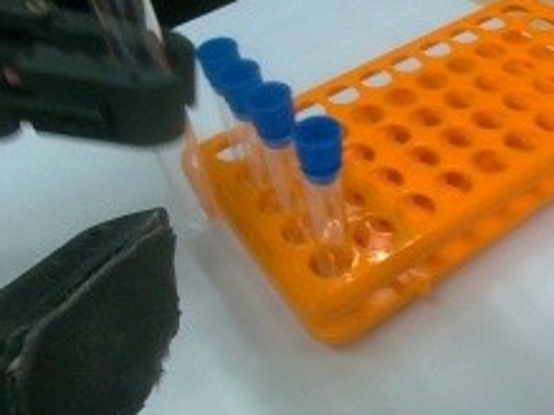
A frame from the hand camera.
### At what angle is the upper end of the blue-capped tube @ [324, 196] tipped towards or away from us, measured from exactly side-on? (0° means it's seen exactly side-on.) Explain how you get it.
Ends: upper [313, 117]; lower [335, 274]
Axis, lower to upper (right, down, forward): x=-0.15, y=-0.65, z=-0.74
Result: 49 degrees towards

